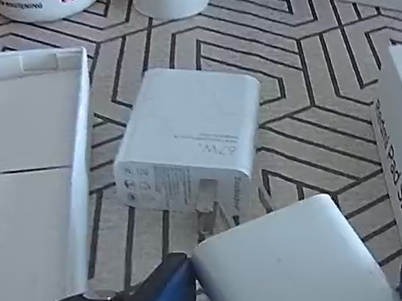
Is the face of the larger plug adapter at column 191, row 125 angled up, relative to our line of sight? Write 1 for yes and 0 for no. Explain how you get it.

Normal (right, down, forward): [-0.03, -0.71, -0.71]
Result: 1

